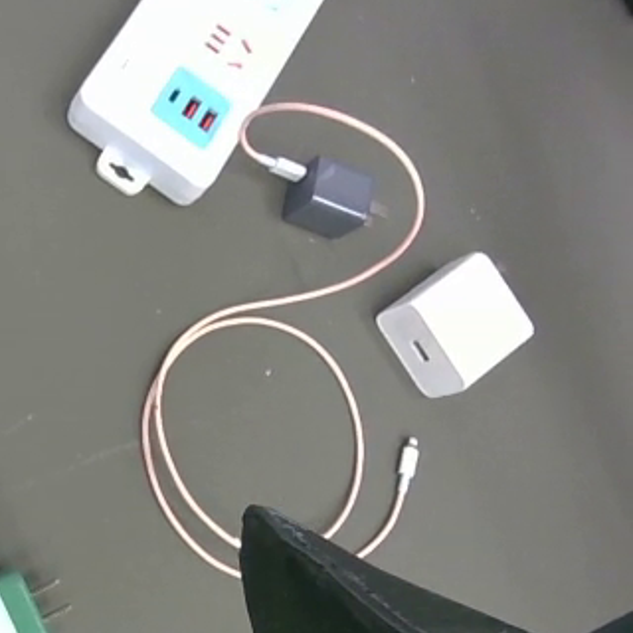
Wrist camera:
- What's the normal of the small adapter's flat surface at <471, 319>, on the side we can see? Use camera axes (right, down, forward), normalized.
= [0.52, -0.26, -0.81]
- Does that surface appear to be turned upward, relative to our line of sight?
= Yep.
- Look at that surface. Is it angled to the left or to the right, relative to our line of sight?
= Right.
